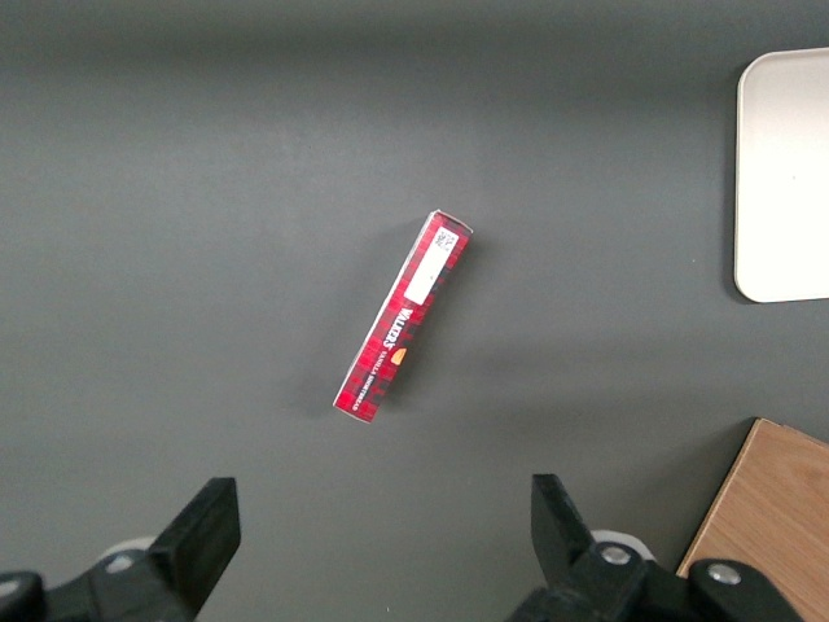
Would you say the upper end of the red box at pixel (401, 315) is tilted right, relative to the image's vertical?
Yes

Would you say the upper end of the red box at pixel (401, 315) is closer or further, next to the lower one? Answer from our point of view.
Closer

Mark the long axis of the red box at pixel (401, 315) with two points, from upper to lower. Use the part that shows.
(451, 216) and (350, 415)

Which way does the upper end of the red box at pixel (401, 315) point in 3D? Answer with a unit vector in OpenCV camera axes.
(0.45, -0.87, -0.18)

